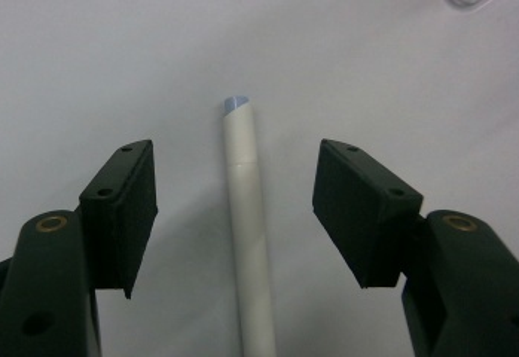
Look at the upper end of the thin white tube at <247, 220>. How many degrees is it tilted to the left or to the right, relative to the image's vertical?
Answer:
left by 5°
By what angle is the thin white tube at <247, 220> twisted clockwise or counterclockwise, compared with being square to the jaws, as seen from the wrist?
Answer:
CCW by 5°
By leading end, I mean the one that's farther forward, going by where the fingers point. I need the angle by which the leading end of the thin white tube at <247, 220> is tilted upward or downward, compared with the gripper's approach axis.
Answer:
up by 68°
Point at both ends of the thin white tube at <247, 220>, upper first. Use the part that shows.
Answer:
<236, 97> and <258, 356>
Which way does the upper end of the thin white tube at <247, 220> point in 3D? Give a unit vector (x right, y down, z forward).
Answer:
x=-0.09, y=-0.99, z=0.06
